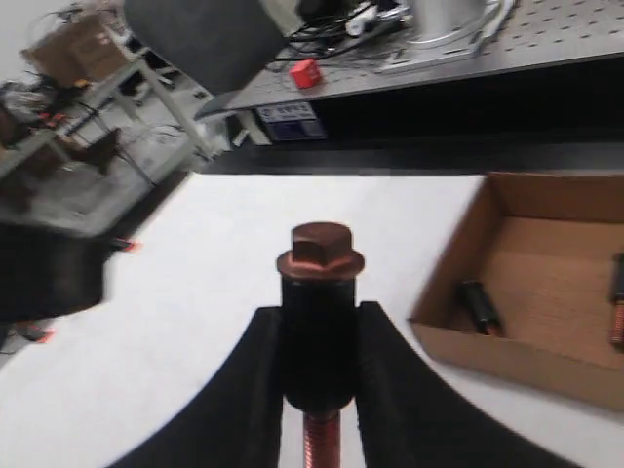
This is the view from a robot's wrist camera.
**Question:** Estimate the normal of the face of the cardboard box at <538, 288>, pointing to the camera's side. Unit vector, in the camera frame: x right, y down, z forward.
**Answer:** (-0.40, -0.71, -0.59)

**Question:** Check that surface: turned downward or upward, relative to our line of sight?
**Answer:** upward

